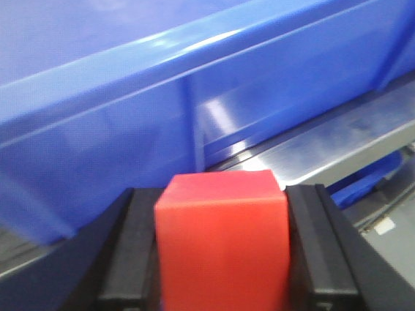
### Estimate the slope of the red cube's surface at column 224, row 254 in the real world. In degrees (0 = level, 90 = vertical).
45°.

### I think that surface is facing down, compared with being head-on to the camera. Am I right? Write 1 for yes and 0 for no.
1

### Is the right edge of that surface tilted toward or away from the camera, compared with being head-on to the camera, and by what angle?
Away from the camera by 4°.

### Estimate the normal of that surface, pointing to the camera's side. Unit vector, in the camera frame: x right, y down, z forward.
(0.02, 0.26, -0.97)

